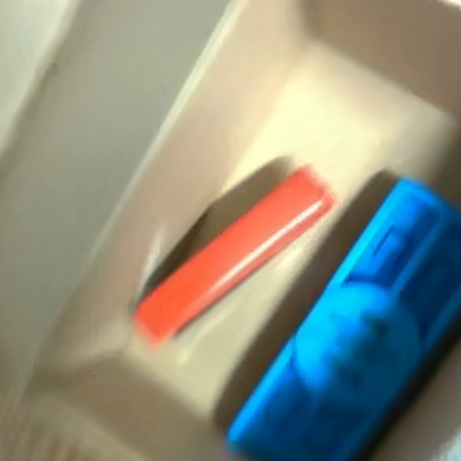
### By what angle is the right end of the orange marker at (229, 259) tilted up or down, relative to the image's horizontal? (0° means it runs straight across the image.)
39° up

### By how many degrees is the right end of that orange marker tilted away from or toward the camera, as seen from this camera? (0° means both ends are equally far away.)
2° toward

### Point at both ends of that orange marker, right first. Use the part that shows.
(321, 183) and (141, 330)

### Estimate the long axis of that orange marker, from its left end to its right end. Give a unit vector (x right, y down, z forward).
(0.77, -0.63, 0.00)

